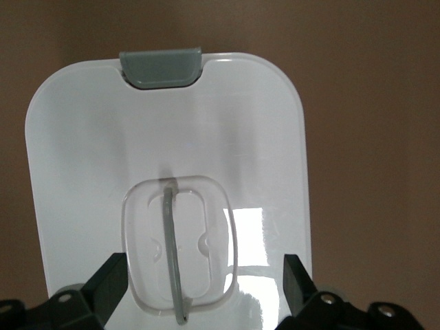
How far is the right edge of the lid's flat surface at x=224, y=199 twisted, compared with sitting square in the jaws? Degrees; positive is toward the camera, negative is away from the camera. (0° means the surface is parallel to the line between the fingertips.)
-3
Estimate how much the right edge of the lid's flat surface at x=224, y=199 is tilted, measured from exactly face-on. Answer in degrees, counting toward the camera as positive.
-4
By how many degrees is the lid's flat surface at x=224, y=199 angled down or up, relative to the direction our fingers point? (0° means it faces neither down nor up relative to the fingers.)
2° down.
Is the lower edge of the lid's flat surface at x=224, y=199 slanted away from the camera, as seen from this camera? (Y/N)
Y
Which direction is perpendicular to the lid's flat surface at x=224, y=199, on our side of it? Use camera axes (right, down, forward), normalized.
[0.04, 0.11, -0.99]
